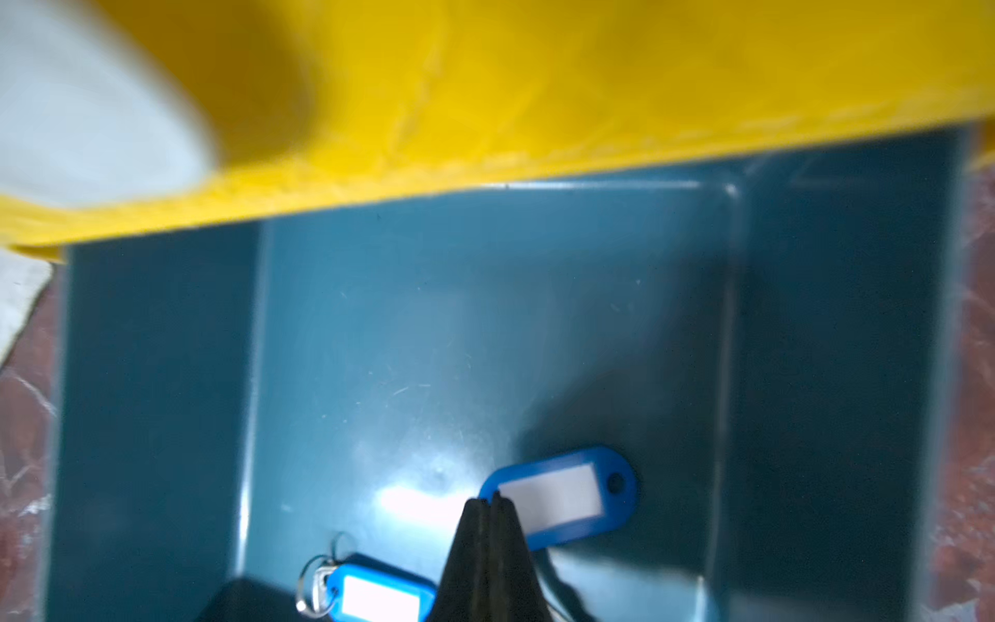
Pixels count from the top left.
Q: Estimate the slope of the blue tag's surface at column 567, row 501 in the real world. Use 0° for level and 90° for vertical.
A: 7 degrees
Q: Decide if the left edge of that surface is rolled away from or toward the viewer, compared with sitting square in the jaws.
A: away
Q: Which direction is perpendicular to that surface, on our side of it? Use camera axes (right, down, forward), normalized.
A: x=-0.13, y=-0.13, z=-0.98
